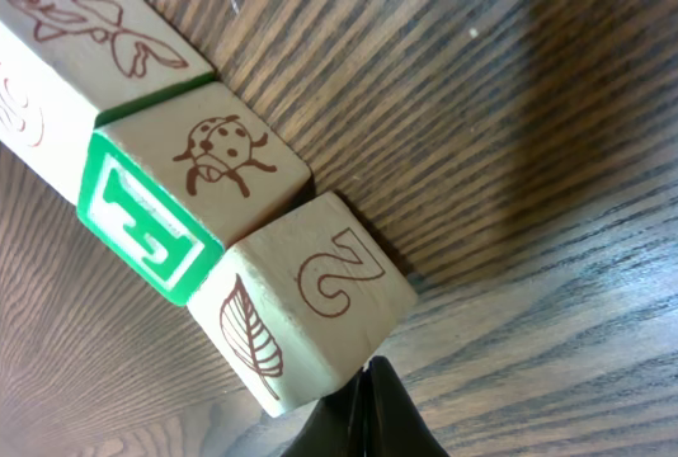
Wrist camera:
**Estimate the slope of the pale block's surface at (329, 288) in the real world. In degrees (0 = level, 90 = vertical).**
83°

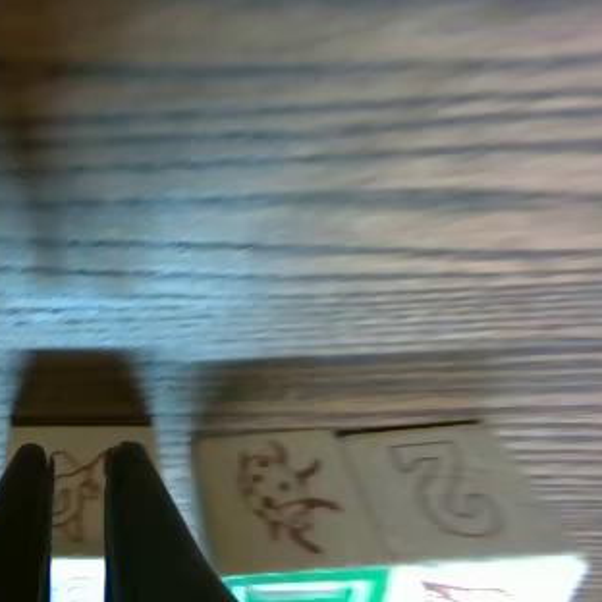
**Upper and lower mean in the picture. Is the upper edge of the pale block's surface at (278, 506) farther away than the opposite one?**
yes

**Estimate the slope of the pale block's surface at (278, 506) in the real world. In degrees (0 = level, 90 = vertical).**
89°

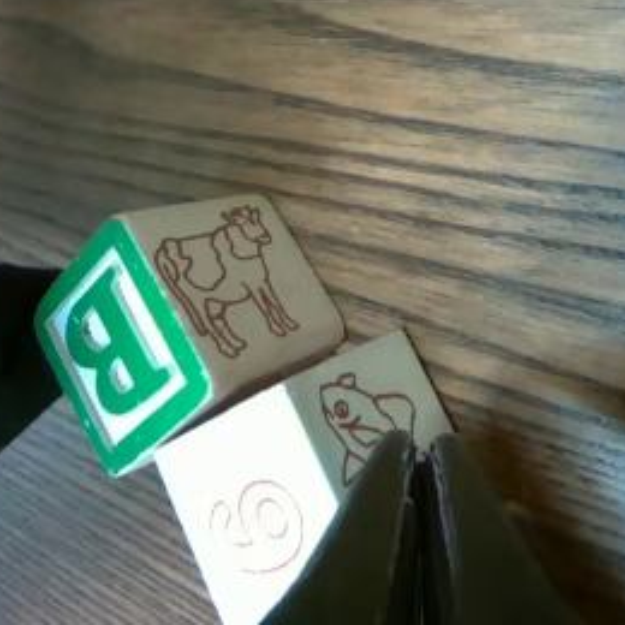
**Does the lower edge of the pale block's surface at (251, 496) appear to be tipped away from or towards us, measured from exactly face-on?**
away

